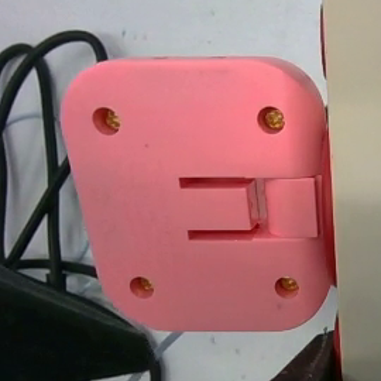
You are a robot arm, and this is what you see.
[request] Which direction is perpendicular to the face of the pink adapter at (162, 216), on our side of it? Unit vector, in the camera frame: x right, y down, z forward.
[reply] x=-0.35, y=0.28, z=-0.89
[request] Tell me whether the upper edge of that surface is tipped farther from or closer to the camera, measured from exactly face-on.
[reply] Closer
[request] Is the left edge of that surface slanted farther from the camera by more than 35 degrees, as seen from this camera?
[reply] Nope
